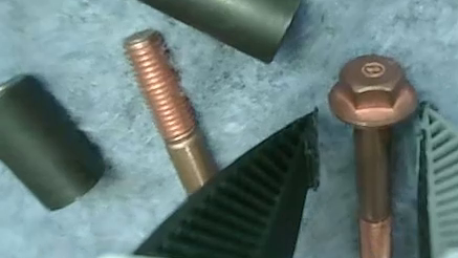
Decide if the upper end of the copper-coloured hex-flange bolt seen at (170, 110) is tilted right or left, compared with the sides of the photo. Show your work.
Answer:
Ends: upper (136, 33); lower (204, 186)
Result: Left.
